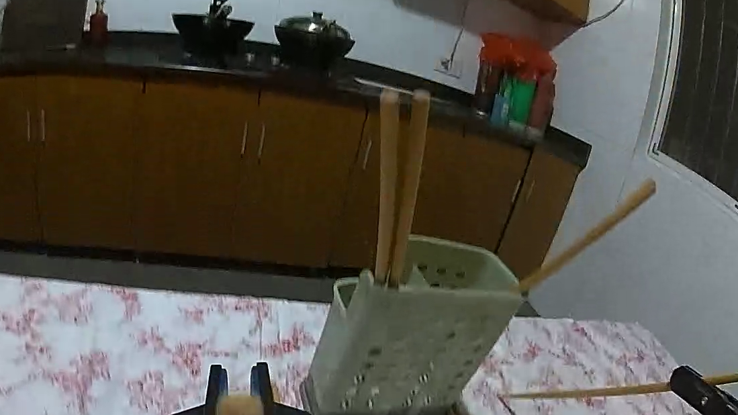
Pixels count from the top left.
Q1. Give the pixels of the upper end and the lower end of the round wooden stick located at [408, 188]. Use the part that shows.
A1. [419, 90] and [392, 287]

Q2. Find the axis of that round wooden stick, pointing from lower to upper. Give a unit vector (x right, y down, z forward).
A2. x=0.05, y=-0.71, z=-0.70

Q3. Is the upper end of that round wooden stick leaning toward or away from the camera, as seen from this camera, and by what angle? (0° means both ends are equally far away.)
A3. 44 deg toward

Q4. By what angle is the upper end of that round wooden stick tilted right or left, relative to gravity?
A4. 8 deg left

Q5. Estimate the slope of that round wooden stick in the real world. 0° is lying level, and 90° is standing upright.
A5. 62 deg

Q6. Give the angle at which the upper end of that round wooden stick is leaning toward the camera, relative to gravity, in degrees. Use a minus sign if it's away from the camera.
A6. 27

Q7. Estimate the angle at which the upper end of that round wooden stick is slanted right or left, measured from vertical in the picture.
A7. 8 deg right

